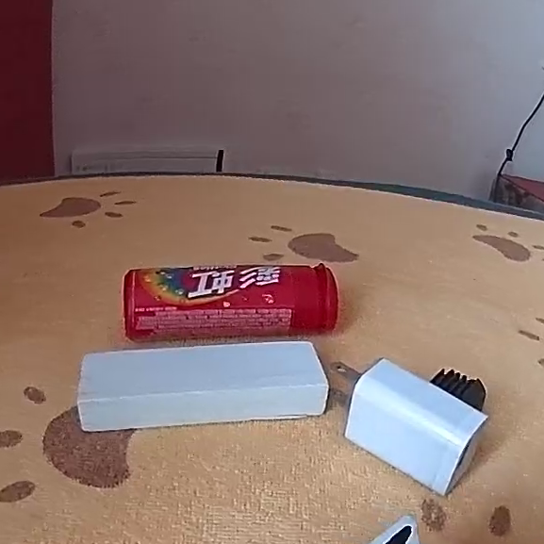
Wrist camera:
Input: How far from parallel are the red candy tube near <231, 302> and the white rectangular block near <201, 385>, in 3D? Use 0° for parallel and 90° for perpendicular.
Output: 2°
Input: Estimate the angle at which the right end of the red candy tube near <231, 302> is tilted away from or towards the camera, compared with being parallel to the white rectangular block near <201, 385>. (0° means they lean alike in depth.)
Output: 1° away
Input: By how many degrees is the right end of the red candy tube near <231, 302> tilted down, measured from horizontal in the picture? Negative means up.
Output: -3
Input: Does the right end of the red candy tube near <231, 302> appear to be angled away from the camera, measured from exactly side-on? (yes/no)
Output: yes
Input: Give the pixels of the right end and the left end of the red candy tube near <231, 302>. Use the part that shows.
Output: <339, 298> and <122, 310>
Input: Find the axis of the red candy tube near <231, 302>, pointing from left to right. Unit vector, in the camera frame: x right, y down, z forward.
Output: (0.98, -0.03, 0.21)
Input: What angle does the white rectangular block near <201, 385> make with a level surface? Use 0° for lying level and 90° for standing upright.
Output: 1°
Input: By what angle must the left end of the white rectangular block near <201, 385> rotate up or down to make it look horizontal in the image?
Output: turn it 4° up
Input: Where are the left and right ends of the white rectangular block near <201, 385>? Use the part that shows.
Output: <76, 396> and <328, 378>
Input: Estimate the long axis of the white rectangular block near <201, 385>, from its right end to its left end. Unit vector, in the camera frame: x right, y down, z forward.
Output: (-0.98, 0.02, -0.19)
